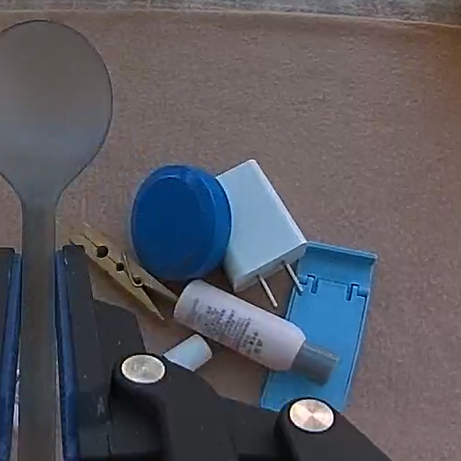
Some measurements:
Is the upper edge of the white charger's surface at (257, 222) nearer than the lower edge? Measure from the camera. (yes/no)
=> no
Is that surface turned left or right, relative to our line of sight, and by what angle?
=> right by 5°
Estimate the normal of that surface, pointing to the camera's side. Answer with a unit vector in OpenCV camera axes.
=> [0.04, -0.38, -0.92]
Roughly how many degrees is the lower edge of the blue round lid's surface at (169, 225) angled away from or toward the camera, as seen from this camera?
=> toward by 2°
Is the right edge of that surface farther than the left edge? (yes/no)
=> no
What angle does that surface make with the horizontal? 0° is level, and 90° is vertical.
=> 43°
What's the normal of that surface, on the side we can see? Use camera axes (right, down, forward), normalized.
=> [-0.58, -0.01, -0.81]
